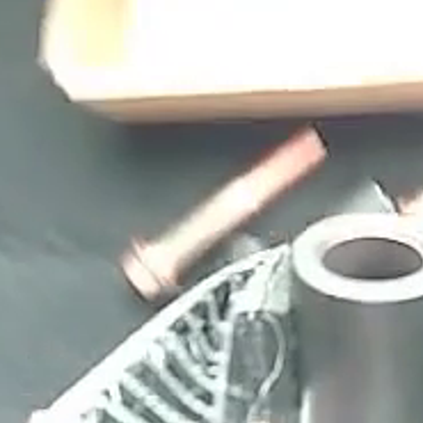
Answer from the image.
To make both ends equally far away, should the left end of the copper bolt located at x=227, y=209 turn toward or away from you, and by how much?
turn it 5 degrees toward me
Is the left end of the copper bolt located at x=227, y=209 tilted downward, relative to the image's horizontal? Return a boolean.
true
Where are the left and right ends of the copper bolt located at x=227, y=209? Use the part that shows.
x=130, y=284 and x=319, y=138
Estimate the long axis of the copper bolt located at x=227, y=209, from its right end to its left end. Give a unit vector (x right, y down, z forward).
x=-0.79, y=0.61, z=0.09
